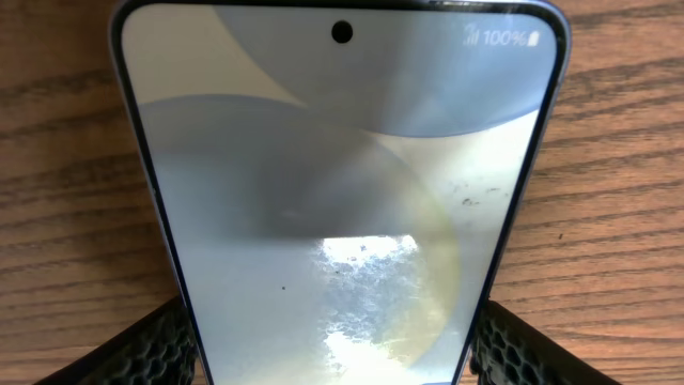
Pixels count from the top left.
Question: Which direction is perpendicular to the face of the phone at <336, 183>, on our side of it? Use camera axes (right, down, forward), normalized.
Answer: x=0.03, y=0.49, z=-0.87

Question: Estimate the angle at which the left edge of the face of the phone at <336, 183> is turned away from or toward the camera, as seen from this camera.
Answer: toward by 1 degree

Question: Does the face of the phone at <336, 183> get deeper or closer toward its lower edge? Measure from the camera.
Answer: deeper

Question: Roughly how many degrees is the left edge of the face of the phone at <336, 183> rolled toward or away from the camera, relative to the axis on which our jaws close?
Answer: toward by 2 degrees

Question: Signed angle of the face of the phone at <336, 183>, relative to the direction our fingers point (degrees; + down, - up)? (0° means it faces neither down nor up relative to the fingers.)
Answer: 3

